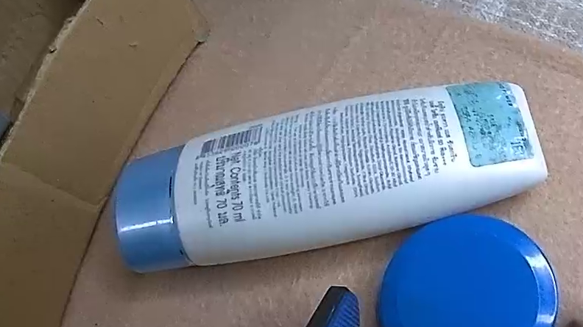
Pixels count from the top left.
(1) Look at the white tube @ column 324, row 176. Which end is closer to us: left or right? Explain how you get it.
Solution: Ends: right column 538, row 127; left column 115, row 230
Axis, left to right (right, down, forward): (0.94, -0.23, -0.25)
Result: Right.
